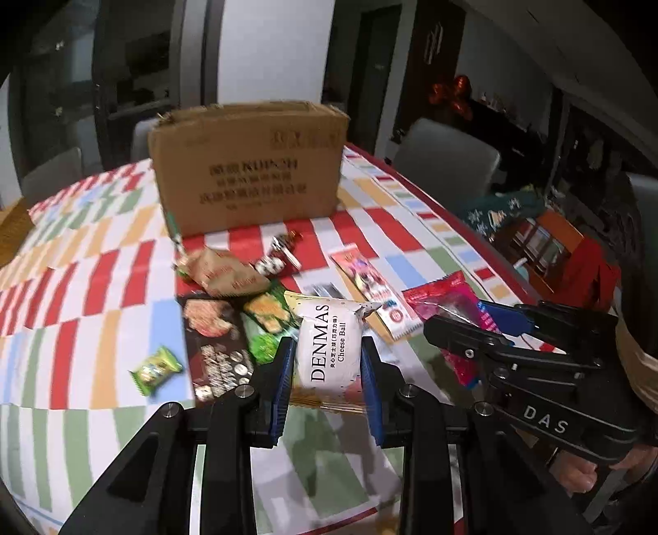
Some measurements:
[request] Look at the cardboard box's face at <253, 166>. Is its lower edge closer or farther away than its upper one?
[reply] farther away
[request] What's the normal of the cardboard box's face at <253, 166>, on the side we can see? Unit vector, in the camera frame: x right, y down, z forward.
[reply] [0.35, 0.69, -0.64]
